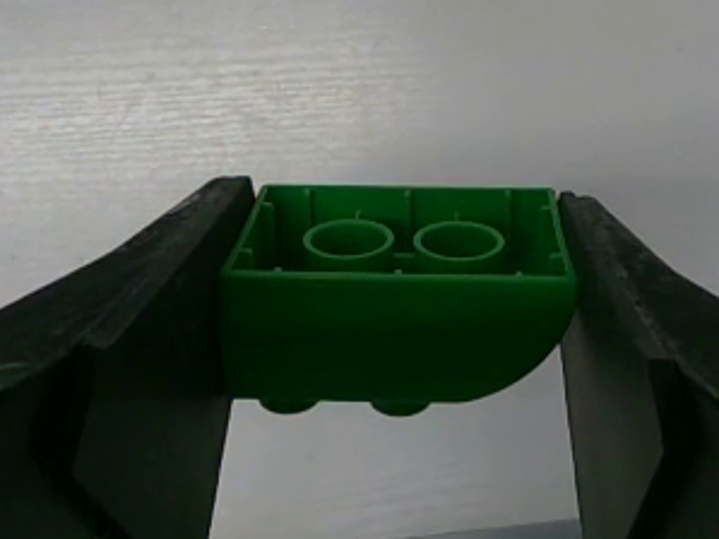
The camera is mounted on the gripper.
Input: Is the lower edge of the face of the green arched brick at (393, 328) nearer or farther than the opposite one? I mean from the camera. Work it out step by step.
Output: Normal (right, down, forward): (-0.10, 0.55, -0.83)
Result: farther
